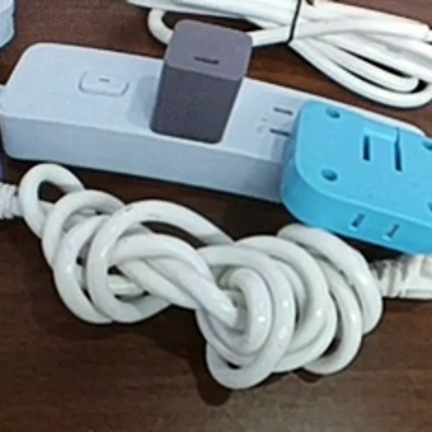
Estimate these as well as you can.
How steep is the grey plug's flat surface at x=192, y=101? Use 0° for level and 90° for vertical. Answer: 82°.
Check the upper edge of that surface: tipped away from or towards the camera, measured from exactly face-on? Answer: Towards.
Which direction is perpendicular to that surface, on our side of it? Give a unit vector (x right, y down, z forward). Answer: x=-0.11, y=0.77, z=-0.63
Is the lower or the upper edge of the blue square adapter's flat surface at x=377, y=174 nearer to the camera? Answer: Lower.
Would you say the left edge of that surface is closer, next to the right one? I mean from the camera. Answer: Yes.
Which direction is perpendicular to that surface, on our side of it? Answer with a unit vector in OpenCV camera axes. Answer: x=0.19, y=-0.66, z=-0.72
